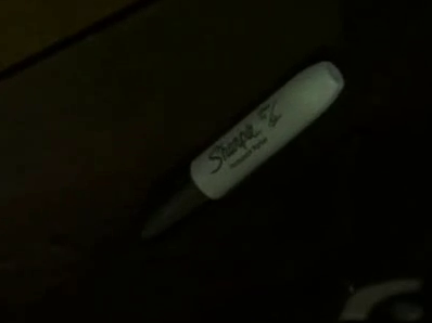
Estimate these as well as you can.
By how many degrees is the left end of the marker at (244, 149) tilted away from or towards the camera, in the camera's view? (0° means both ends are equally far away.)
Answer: 37 deg away
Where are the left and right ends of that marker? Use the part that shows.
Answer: (142, 237) and (337, 69)
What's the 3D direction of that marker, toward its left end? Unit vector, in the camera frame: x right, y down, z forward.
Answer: [-0.57, 0.54, 0.62]
